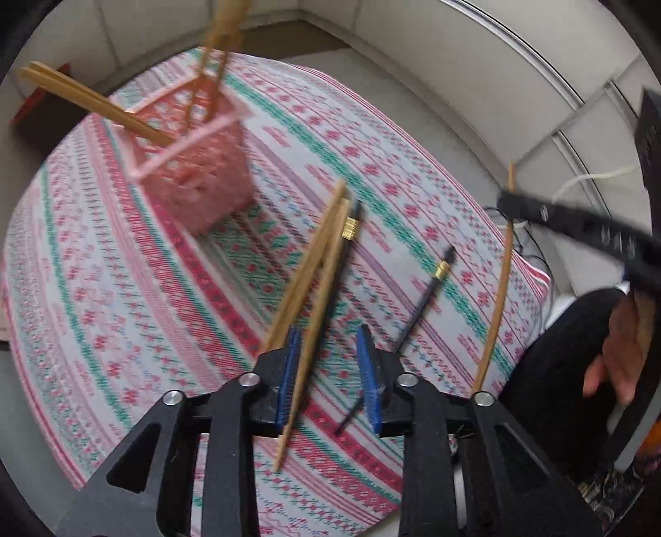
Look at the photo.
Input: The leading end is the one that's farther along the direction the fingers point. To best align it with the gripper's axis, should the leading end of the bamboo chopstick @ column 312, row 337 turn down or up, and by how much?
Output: Turn it 60° down
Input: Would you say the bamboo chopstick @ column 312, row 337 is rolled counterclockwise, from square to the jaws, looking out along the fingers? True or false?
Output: False
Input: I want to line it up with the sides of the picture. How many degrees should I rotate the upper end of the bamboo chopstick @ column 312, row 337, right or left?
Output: Turn it 14° left
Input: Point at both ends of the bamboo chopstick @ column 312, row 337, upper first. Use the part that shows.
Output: column 347, row 200 and column 278, row 471
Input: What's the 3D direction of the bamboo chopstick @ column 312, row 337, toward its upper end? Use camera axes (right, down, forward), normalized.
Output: (0.24, -0.94, 0.26)
